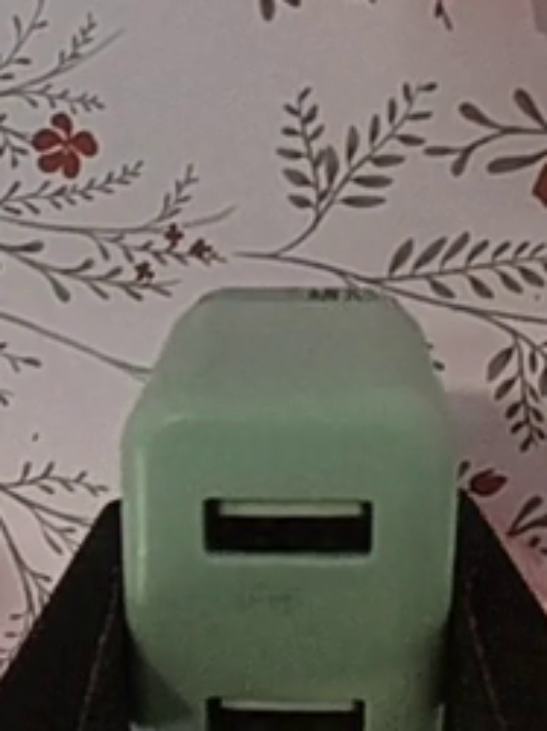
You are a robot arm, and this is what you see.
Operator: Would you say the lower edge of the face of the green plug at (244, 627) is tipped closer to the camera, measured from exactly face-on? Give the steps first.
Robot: Normal (right, down, forward): x=-0.01, y=0.30, z=-0.96
Result: No
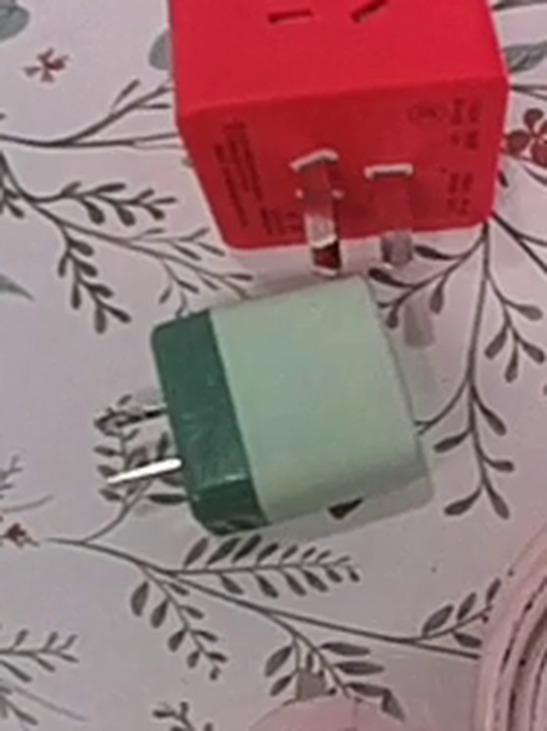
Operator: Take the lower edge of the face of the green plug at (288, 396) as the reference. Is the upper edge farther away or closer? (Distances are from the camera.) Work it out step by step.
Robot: Normal (right, down, forward): x=-0.09, y=-0.30, z=-0.95
Result: Farther away
